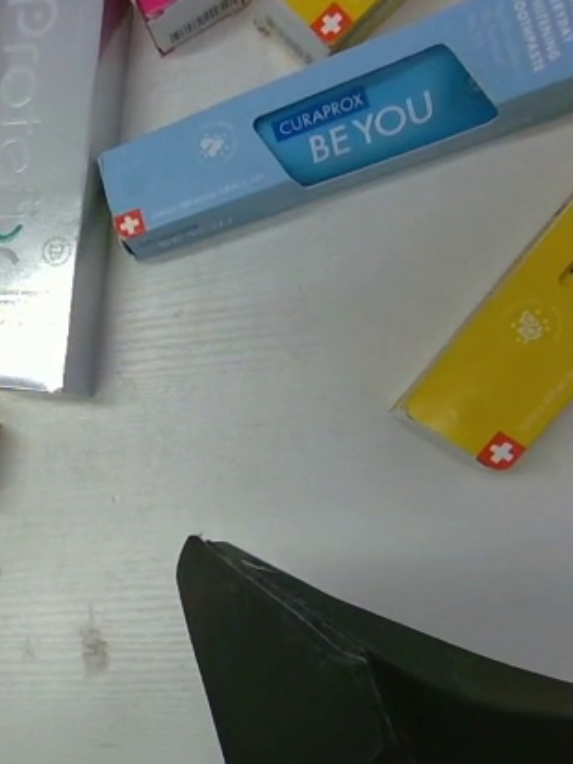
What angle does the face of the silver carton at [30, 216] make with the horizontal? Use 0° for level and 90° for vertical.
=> 0°
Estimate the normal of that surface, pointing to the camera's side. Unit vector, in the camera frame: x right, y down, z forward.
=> [-0.01, -0.06, -1.00]
